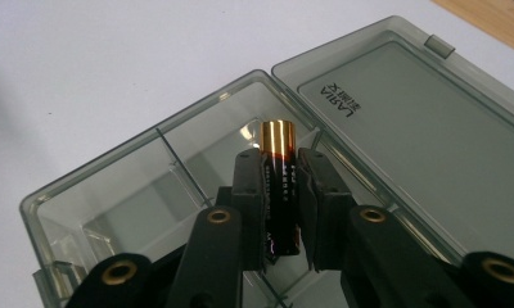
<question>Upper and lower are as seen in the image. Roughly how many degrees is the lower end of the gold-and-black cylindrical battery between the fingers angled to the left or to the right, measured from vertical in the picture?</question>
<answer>right by 2 degrees</answer>
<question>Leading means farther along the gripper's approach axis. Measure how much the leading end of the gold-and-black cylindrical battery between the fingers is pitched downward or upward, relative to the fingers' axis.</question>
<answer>up by 60 degrees</answer>
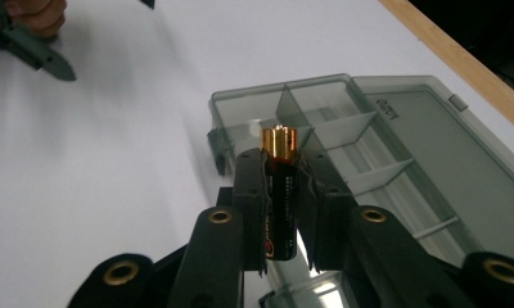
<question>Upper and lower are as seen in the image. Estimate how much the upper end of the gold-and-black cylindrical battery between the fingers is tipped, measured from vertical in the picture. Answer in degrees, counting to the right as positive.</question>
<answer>-2</answer>
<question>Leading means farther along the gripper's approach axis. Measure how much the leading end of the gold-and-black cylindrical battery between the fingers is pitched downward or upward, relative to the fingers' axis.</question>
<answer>up by 70 degrees</answer>
